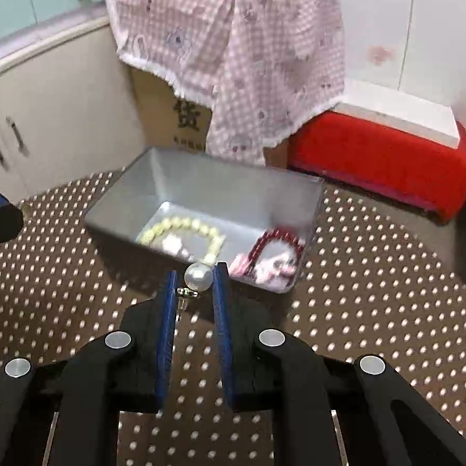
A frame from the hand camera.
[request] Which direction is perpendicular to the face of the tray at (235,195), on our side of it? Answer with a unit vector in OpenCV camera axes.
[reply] [-0.37, 0.71, -0.59]
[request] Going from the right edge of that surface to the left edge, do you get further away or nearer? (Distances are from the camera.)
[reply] further away
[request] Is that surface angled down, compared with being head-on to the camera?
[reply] yes
